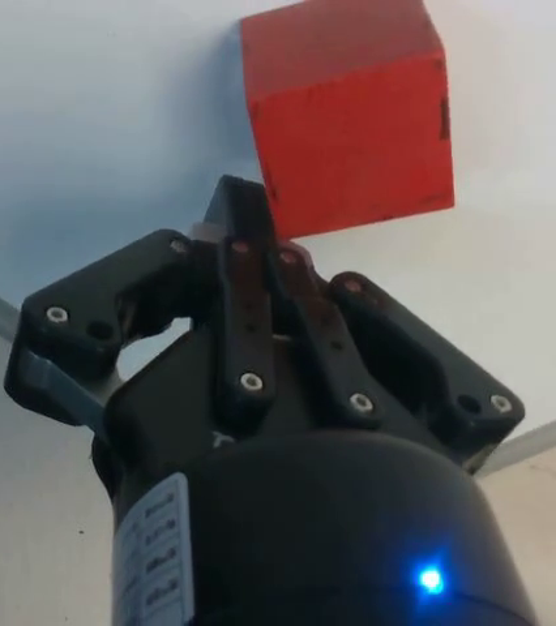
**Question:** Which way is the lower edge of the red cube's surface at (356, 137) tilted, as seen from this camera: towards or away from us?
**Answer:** Away from us.

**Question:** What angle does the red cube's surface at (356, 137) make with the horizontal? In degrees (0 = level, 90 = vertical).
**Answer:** 6 degrees.

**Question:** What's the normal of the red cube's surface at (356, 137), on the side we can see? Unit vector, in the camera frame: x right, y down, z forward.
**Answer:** (-0.03, 0.68, -0.74)

